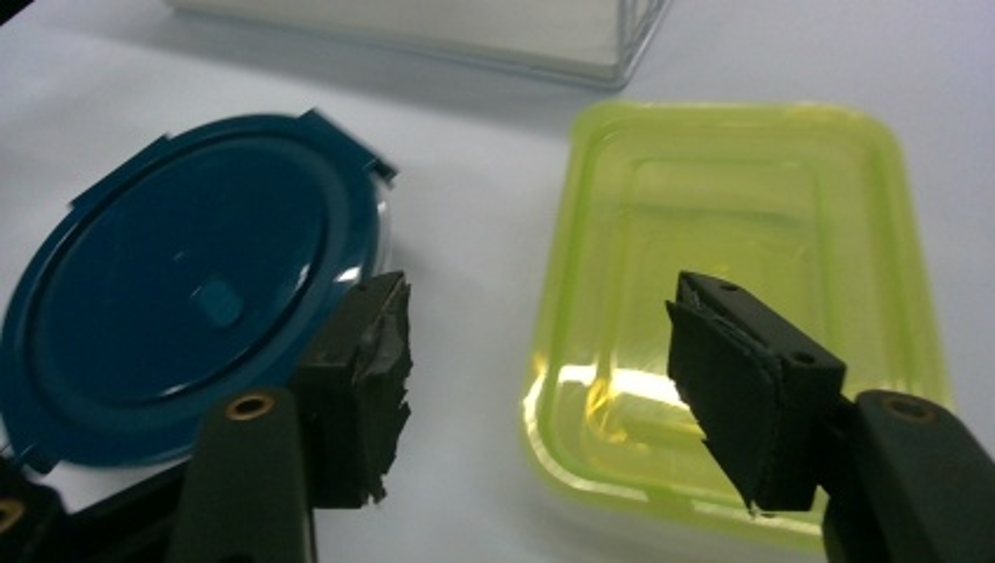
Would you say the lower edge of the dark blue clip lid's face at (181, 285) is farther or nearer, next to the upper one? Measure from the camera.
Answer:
nearer
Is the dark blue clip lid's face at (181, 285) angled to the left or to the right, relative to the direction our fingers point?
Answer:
left
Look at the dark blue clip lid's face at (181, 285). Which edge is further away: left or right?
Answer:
left
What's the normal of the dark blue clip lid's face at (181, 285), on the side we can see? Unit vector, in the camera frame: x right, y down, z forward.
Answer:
x=-0.20, y=-0.43, z=-0.88
